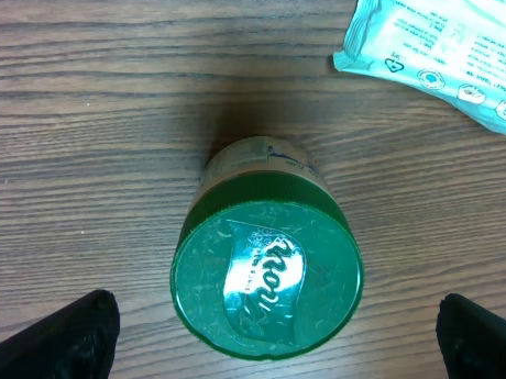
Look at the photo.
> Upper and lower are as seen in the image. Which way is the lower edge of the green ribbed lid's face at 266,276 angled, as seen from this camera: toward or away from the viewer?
away
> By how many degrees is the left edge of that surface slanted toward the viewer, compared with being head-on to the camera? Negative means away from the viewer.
2
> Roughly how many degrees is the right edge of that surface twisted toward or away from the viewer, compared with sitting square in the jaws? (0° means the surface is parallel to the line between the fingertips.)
4 degrees away
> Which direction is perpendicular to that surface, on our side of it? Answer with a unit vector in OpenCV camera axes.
[-0.01, 0.33, -0.95]
